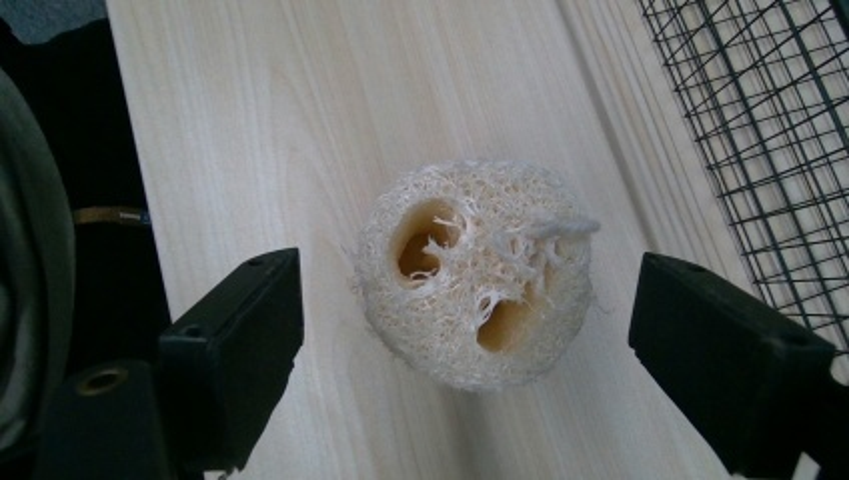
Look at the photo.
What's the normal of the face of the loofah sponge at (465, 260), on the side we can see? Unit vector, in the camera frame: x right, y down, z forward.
(-0.15, 0.00, -0.99)
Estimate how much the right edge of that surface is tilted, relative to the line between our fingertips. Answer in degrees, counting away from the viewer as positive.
-9
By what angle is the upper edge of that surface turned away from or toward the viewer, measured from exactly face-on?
toward the viewer by 3°
